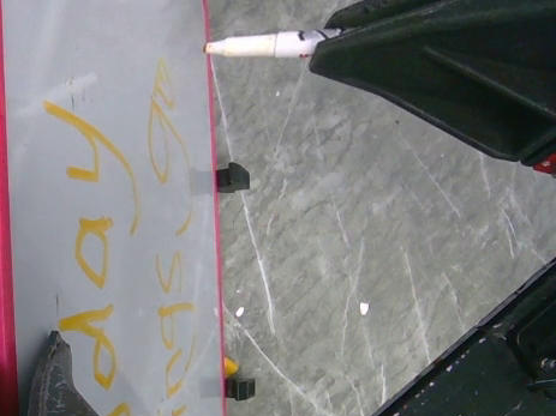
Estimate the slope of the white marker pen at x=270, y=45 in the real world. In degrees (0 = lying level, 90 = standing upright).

45°

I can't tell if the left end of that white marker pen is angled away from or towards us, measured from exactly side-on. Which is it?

away from us

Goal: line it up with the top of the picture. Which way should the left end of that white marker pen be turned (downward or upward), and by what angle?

turn it upward by 4°

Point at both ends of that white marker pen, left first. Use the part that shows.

x=204, y=50 and x=341, y=39

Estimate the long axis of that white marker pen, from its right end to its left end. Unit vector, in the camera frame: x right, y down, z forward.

x=-0.96, y=-0.14, z=0.25

